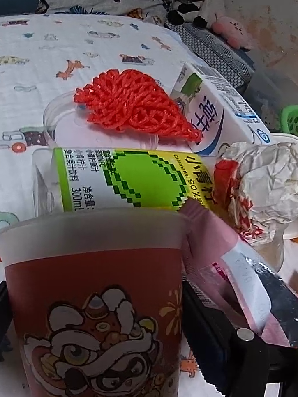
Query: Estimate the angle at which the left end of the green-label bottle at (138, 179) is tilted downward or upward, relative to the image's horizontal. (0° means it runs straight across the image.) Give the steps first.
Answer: Ends: left (53, 183); right (222, 177)
Result: downward by 2 degrees
